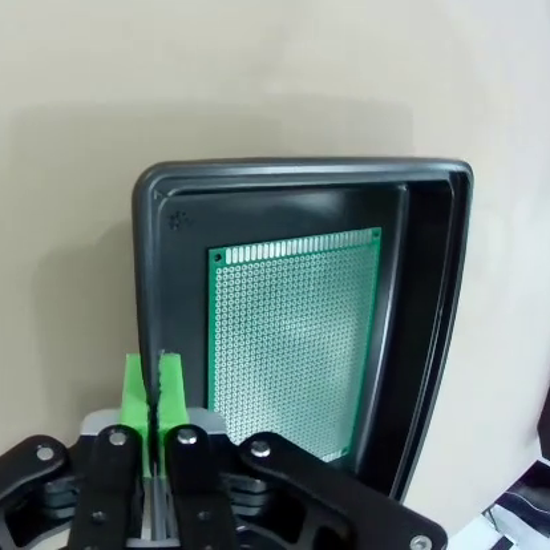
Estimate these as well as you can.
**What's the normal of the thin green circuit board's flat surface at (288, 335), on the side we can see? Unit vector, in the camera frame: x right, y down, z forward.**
[0.53, 0.28, -0.80]

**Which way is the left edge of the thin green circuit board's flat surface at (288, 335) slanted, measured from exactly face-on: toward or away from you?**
Toward me.

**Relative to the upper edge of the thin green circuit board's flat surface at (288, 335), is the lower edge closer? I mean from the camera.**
No.

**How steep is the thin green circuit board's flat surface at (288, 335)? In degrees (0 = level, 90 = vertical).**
2 degrees.

